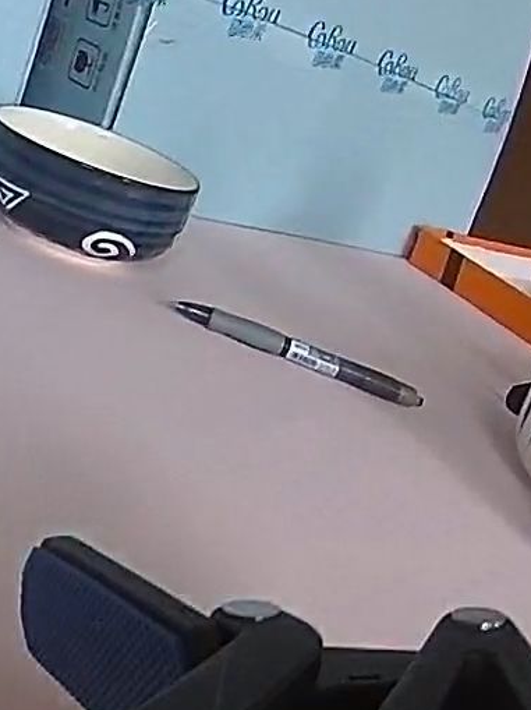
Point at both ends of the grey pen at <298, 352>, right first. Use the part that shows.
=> <422, 401> and <172, 303>
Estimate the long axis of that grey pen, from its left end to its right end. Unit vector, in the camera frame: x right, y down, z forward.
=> [0.91, 0.33, 0.27]
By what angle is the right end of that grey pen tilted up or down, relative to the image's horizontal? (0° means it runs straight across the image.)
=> down by 21°
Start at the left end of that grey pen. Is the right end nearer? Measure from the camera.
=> no
